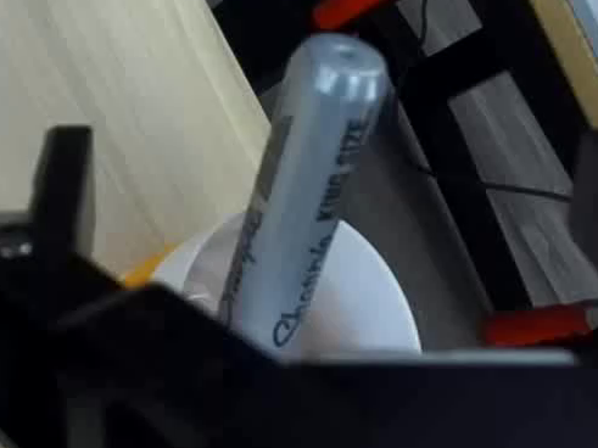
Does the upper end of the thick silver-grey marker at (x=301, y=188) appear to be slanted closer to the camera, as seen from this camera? yes
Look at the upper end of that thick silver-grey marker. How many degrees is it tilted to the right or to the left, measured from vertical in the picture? right by 17°
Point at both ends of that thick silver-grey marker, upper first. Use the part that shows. (x=346, y=36) and (x=254, y=345)
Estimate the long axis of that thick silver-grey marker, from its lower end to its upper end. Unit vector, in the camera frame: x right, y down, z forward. [0.25, -0.78, -0.58]
